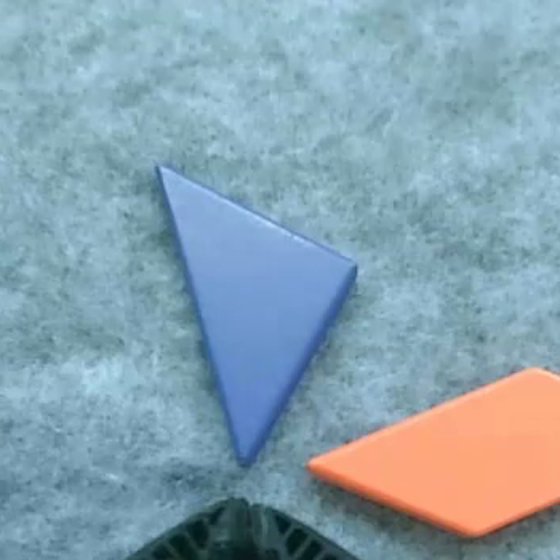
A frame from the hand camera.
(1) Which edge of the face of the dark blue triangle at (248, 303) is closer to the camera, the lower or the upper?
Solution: Lower
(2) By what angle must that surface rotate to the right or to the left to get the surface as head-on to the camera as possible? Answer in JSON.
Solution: {"turn": "right", "degrees": 5}
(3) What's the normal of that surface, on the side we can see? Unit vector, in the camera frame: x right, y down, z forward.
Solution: (-0.04, -0.37, -0.93)
